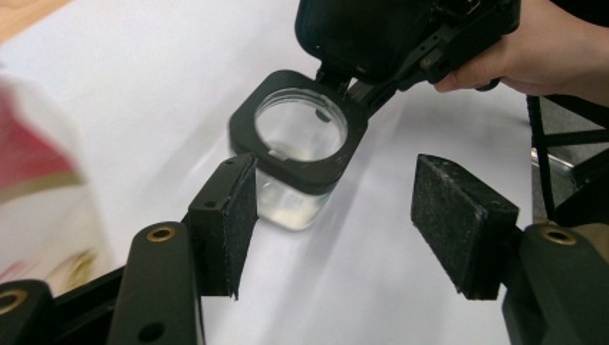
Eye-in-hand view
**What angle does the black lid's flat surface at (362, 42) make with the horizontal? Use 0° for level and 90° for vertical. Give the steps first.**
Normal (right, down, forward): x=-0.36, y=0.68, z=-0.63
Up: x=0.19, y=-0.48, z=-0.86
Result: 81°

